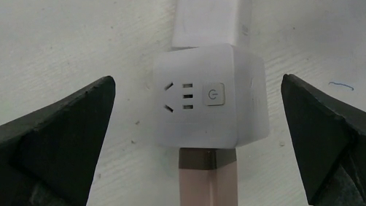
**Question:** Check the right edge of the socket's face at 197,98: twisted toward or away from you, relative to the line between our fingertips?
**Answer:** toward

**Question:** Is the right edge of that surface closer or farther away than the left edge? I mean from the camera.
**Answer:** closer

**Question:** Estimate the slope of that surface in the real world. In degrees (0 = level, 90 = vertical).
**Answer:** 30 deg

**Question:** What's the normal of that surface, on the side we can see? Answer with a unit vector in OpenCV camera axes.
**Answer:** (-0.47, 0.02, -0.88)

